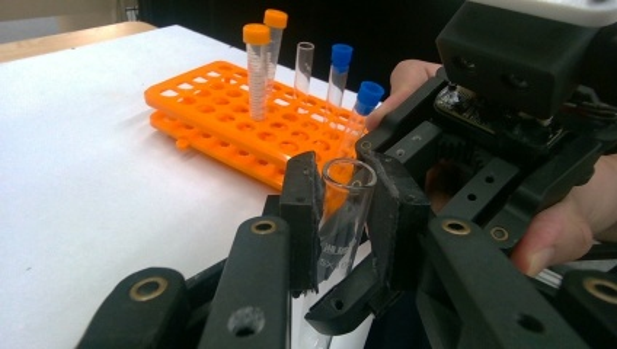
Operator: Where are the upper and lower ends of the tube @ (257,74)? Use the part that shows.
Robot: (256,24) and (258,119)
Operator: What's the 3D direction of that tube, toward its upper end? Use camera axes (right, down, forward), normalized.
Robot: x=0.08, y=-0.74, z=-0.67
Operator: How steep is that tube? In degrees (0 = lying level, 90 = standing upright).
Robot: 84°.
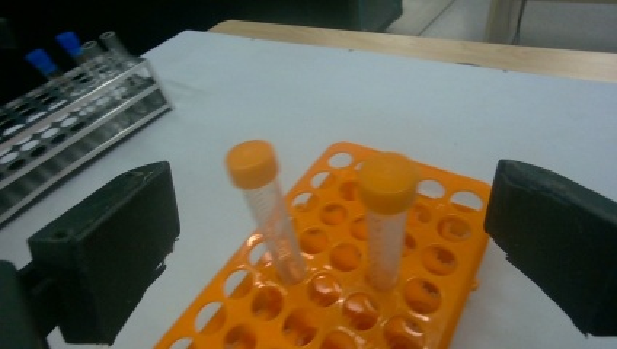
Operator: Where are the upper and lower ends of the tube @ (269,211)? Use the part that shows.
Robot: (244,142) and (296,282)
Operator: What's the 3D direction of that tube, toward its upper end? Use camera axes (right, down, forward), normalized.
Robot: x=-0.17, y=-0.74, z=-0.65
